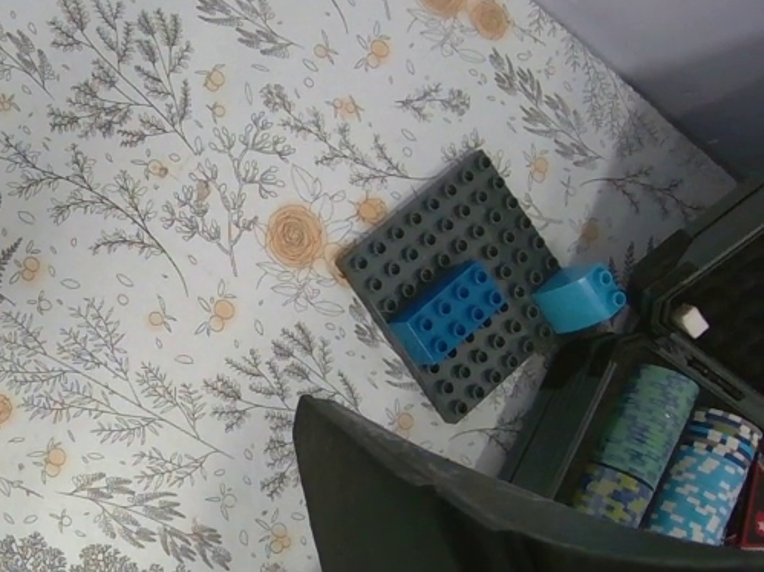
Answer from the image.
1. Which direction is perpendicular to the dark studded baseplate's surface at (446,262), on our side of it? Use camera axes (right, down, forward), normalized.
(0.53, -0.10, -0.84)
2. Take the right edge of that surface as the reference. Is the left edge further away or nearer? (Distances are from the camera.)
Nearer
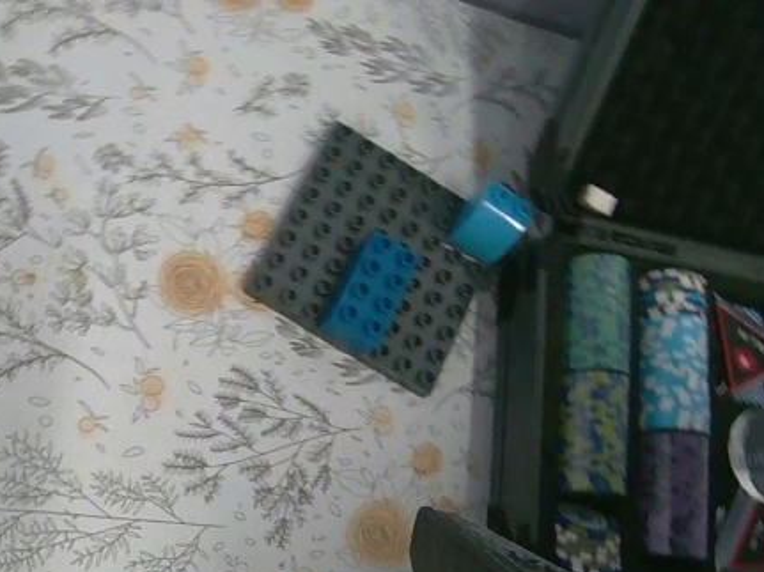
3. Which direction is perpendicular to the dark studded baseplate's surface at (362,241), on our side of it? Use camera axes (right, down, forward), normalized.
(0.42, -0.31, -0.85)
